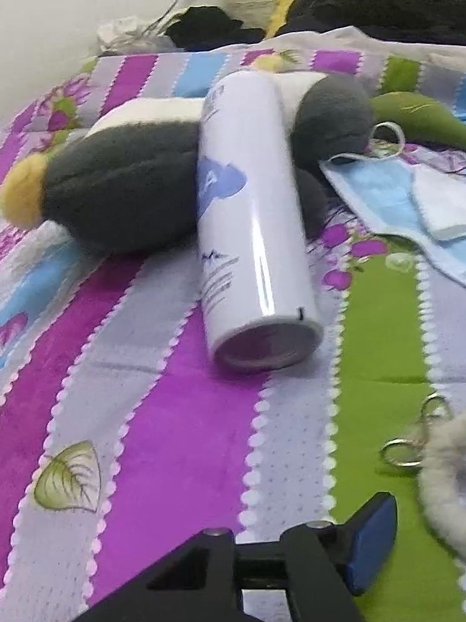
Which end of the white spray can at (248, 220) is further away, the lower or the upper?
The upper end.
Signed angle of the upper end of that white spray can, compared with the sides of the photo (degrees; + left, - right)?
7
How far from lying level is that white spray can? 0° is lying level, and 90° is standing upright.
26°.
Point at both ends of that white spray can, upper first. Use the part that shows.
(239, 71) and (273, 369)
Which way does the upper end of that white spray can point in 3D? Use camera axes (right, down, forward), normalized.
x=-0.15, y=-0.86, z=0.50
